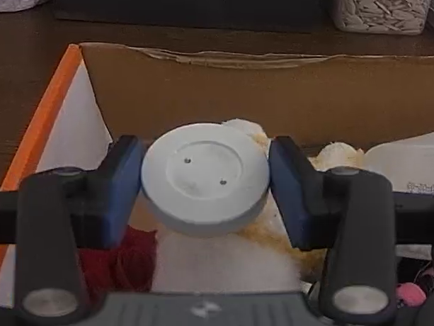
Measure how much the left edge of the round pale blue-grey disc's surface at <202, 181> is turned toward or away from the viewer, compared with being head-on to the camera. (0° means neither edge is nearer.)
2 degrees away from the viewer.
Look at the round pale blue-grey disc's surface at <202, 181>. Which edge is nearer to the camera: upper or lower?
The lower edge.
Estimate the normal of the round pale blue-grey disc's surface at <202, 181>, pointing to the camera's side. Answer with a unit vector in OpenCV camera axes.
(0.00, -0.46, -0.89)
